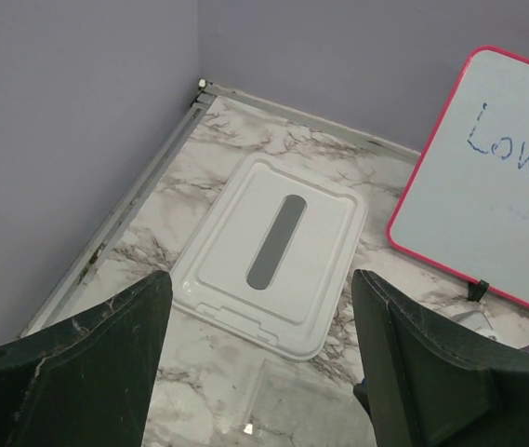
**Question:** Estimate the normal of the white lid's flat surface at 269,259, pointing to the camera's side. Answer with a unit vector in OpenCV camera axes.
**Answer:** [0.12, -0.56, -0.82]

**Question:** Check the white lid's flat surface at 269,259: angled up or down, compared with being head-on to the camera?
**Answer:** Up

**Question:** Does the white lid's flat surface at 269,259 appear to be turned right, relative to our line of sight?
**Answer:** Yes

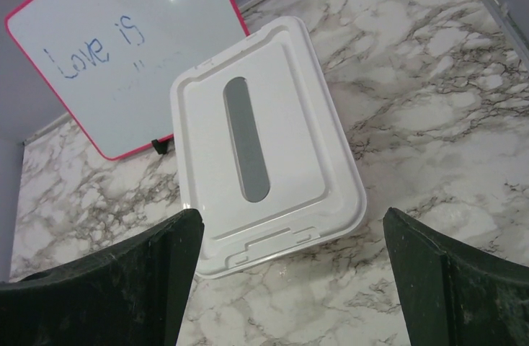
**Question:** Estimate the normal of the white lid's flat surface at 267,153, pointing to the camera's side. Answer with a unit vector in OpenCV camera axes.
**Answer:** [-0.48, -0.27, -0.83]

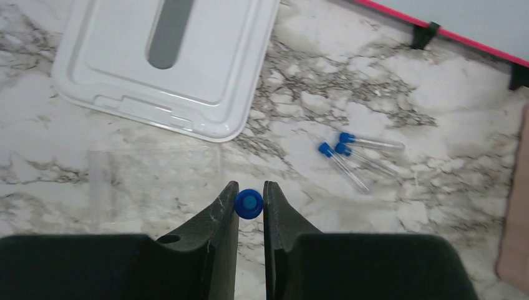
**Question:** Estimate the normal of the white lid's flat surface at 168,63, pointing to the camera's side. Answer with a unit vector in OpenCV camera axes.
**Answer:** [0.11, -0.04, -0.99]

